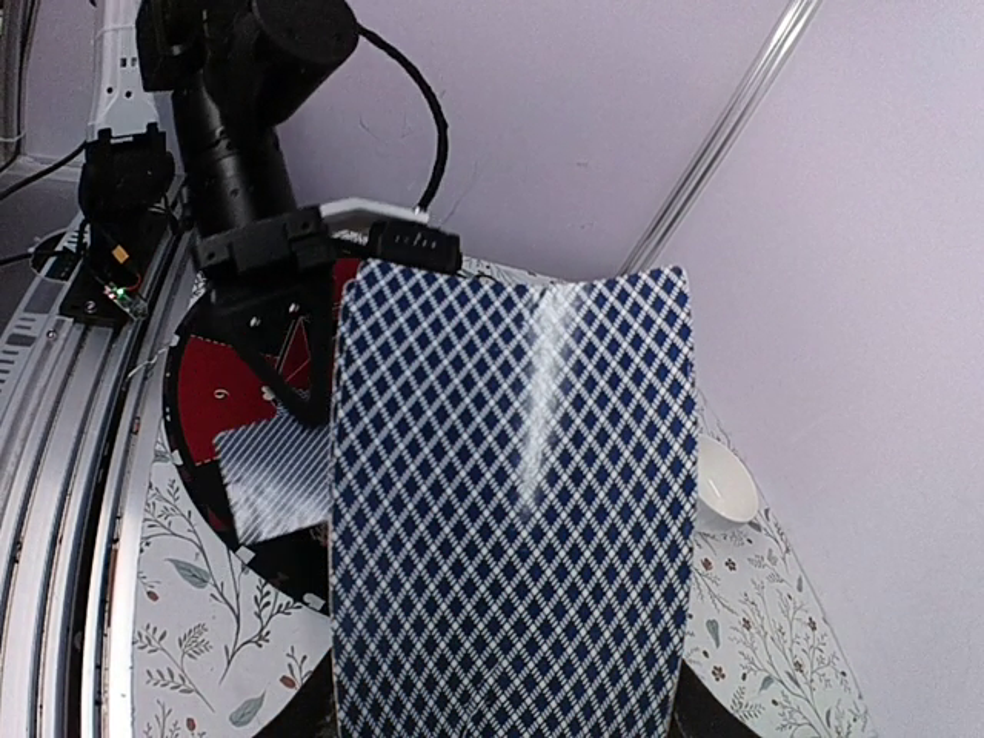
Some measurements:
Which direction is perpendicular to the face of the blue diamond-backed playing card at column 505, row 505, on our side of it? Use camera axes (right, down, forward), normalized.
x=0.01, y=-0.36, z=-0.93

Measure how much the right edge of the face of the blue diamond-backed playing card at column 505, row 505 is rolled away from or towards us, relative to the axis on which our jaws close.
2 degrees away.

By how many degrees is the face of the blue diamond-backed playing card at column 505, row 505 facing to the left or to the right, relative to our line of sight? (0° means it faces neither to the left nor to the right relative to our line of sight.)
2 degrees right.

